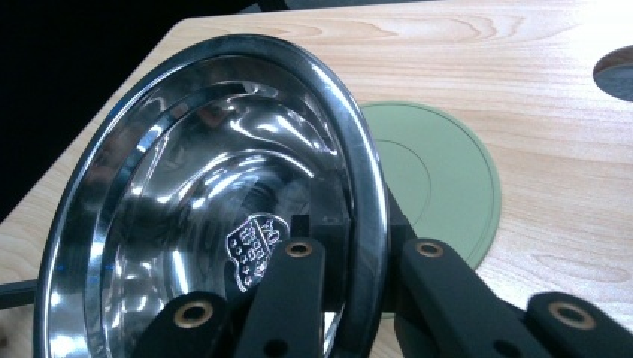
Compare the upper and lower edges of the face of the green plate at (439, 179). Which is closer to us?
lower
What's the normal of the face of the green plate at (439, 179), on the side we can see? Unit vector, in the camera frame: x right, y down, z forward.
[-0.36, -0.50, -0.78]
